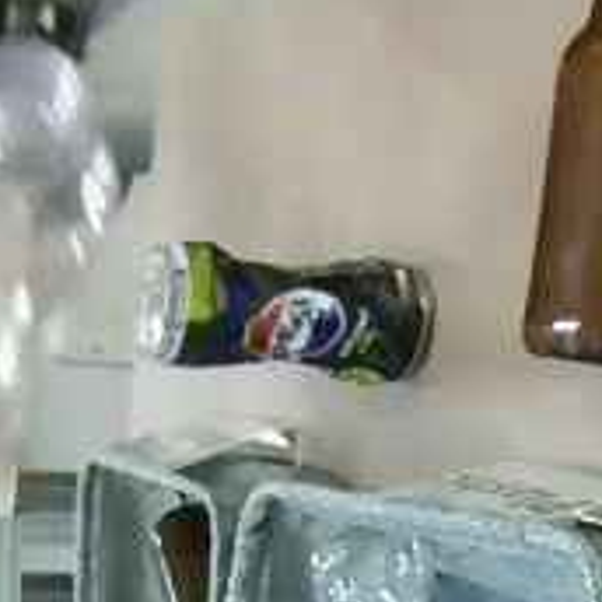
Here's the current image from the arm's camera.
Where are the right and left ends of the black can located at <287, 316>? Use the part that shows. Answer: <433, 338> and <140, 296>
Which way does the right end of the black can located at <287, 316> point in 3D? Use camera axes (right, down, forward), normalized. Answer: x=0.93, y=0.15, z=0.33
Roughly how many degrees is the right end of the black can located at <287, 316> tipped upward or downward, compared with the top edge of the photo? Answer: 8 degrees down
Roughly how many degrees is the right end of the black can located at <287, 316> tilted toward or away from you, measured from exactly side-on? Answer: 19 degrees away
